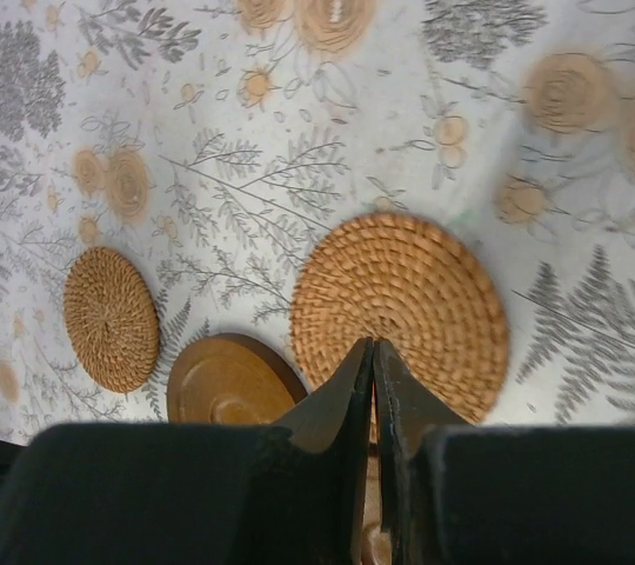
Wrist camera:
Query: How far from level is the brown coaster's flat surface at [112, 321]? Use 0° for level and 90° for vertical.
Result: 1°.
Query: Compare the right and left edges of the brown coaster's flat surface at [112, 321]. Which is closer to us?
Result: The right edge.
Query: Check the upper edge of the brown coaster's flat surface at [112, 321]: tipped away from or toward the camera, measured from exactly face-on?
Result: Toward the camera.
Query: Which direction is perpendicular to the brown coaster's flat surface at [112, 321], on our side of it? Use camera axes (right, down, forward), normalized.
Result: [-0.57, 0.15, -0.80]
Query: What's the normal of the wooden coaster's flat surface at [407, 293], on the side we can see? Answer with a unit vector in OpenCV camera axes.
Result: [-0.59, 0.13, -0.80]
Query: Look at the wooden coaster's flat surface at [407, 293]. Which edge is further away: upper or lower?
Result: The lower edge.
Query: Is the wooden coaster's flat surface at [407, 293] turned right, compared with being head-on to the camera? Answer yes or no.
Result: No.
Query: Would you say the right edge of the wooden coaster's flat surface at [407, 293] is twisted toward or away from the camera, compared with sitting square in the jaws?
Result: Toward the camera.
